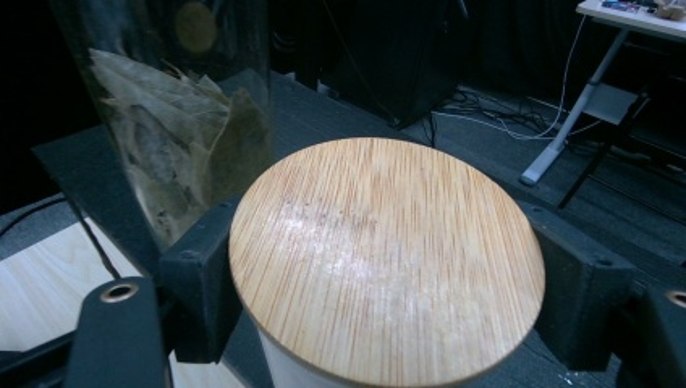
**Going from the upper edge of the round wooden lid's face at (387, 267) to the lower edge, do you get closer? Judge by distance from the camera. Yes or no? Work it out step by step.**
Normal (right, down, forward): x=0.05, y=-0.72, z=-0.70
Result: yes

